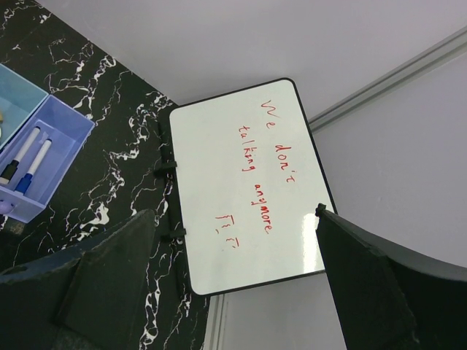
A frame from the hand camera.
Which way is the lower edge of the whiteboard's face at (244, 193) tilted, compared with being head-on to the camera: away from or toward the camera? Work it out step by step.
Normal (right, down, forward): (-0.18, -0.33, -0.93)
Result: toward the camera
